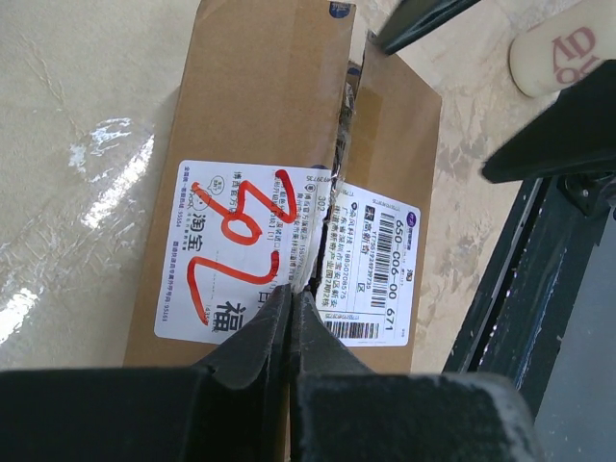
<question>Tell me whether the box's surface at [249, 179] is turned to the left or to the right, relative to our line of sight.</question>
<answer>left</answer>
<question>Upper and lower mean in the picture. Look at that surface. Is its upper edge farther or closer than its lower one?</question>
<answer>farther</answer>
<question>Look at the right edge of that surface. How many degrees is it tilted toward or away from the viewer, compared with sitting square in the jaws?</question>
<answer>toward by 7°</answer>
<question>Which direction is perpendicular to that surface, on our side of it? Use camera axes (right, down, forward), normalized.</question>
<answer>[-0.12, -0.15, -0.98]</answer>
